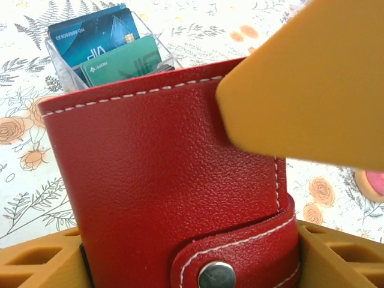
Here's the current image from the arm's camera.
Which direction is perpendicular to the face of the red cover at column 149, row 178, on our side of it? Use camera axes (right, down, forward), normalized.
x=0.09, y=0.13, z=-0.99
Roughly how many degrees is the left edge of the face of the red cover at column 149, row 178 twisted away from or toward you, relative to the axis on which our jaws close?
Toward by 6°.
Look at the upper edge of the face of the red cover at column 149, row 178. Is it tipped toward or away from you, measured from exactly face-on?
Toward.
